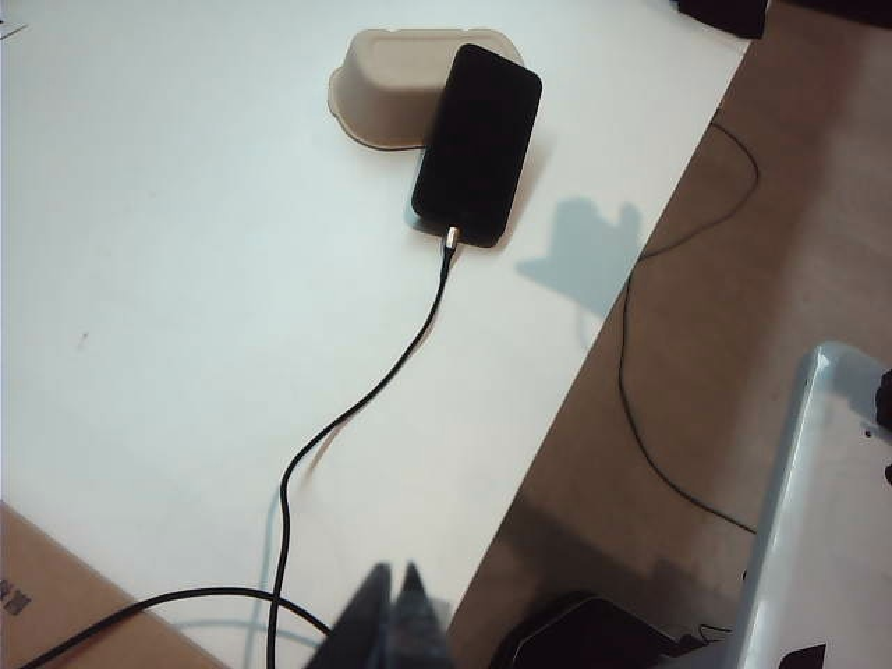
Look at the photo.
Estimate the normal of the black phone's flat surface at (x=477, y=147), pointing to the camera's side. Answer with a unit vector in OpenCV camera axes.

(0.31, -0.15, -0.94)

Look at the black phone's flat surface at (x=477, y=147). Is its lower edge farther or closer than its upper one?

closer

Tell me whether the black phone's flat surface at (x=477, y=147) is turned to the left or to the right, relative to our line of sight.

right

